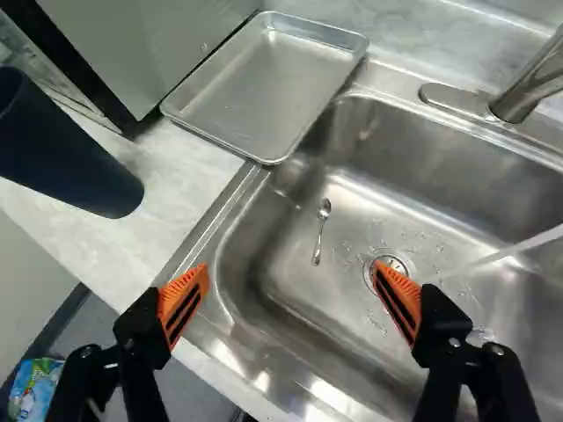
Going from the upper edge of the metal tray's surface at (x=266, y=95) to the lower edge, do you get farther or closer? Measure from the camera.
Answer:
Closer
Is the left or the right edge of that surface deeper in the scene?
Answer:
The left edge
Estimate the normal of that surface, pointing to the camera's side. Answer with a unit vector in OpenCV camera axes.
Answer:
(-0.08, -0.41, -0.91)
